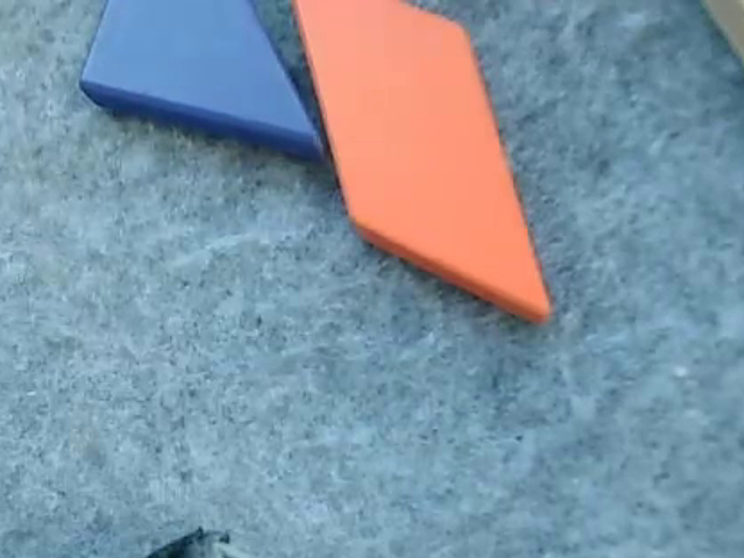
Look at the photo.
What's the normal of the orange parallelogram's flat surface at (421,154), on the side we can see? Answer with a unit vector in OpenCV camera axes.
x=-0.10, y=-0.25, z=-0.96
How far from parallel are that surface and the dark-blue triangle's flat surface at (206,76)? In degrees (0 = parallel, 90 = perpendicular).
2°
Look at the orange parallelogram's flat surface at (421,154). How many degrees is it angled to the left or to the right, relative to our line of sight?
3° left
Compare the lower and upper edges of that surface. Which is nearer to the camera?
Lower
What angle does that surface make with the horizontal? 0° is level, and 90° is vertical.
2°
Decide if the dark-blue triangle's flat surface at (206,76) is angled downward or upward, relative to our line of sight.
Up
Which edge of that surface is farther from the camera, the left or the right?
Left
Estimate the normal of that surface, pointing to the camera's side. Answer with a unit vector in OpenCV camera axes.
x=-0.12, y=-0.23, z=-0.97
